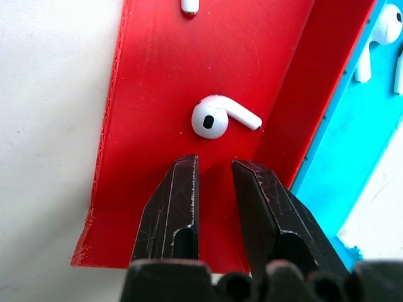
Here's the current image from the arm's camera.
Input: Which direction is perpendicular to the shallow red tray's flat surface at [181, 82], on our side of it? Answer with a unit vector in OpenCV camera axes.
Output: (0.21, 0.34, -0.92)
